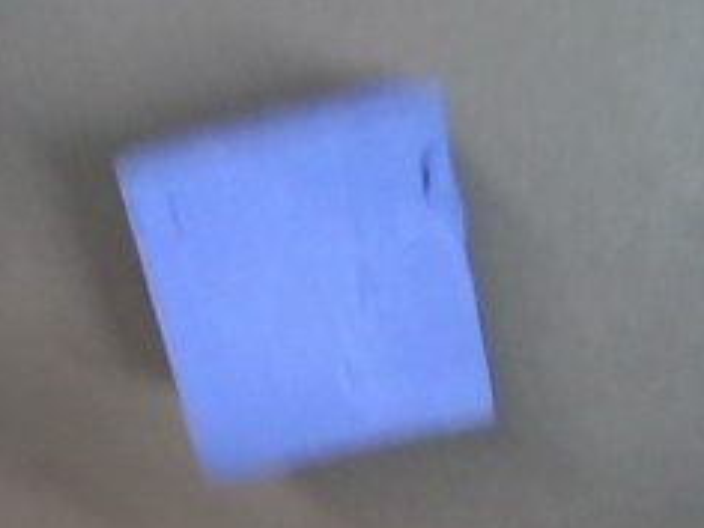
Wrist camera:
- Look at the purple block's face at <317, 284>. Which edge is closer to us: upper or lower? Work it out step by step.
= Normal (right, down, forward): x=0.05, y=0.15, z=-0.99
Result: upper
